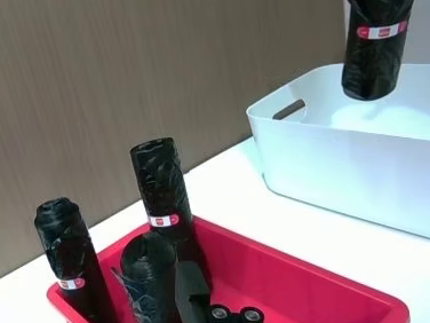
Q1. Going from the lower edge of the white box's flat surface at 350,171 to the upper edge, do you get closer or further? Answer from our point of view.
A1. closer

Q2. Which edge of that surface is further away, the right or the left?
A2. the left edge

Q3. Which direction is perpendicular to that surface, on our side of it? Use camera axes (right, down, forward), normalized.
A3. x=-0.67, y=0.48, z=-0.58

